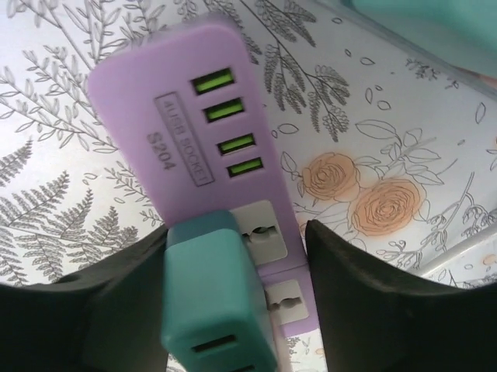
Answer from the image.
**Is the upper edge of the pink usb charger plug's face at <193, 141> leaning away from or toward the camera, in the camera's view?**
Toward.

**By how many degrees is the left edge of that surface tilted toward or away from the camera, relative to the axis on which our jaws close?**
5° toward.

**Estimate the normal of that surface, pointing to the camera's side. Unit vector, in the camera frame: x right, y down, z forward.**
x=0.09, y=0.51, z=-0.85

